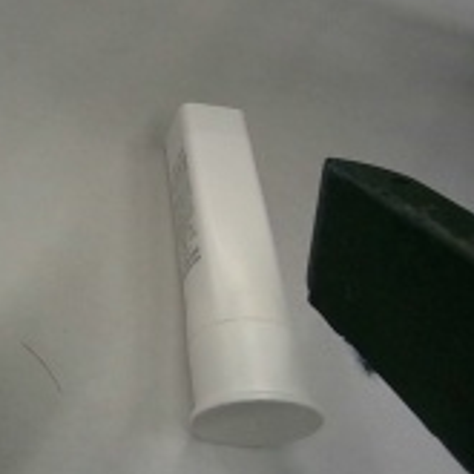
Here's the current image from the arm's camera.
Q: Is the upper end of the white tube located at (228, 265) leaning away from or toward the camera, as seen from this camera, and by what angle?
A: 36° away from the camera
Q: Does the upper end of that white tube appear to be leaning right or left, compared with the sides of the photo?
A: Left
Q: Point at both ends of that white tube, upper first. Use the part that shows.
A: (202, 101) and (256, 447)
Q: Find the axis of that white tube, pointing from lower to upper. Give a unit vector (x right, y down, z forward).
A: (-0.12, -0.80, 0.59)
